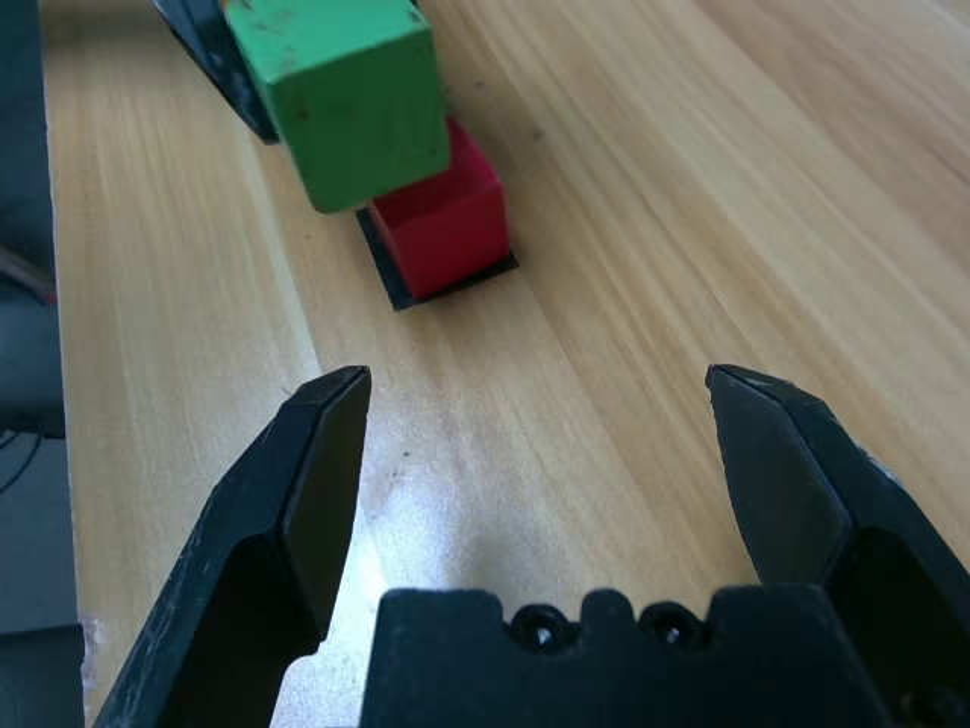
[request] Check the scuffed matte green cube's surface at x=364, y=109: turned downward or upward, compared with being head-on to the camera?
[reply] Down
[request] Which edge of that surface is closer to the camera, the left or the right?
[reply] Left
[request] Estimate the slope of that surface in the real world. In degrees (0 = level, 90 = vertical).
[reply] 87°
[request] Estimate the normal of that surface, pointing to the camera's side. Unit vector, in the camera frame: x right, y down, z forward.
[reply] (0.42, 0.76, -0.49)
